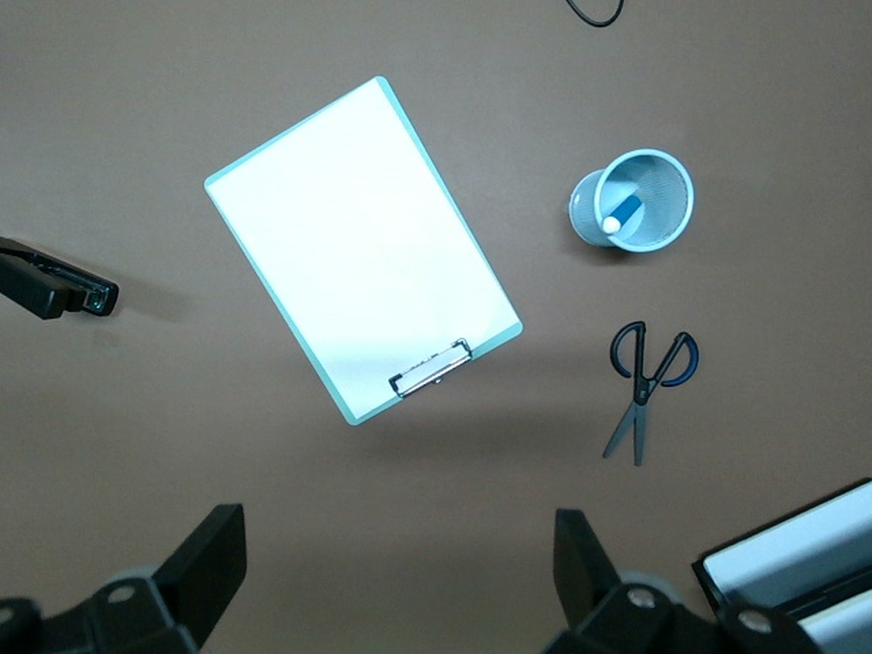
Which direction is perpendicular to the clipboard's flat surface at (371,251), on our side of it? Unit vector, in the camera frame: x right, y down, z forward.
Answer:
(-0.01, 0.12, -0.99)
